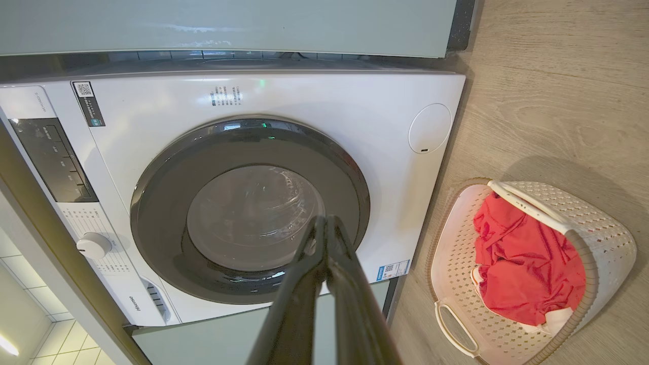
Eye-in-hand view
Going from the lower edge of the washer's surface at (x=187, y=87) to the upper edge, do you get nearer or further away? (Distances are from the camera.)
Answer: Nearer.
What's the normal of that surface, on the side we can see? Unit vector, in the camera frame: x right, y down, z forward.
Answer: [0.26, 0.48, -0.84]
